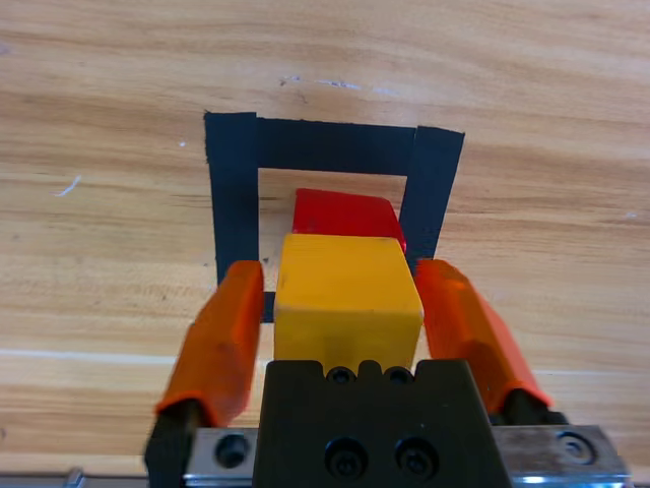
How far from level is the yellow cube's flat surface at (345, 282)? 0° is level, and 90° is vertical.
88 degrees
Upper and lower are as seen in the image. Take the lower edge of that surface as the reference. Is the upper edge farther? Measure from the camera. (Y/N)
Y
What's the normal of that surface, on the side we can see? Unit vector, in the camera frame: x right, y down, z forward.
(0.05, -0.86, -0.51)
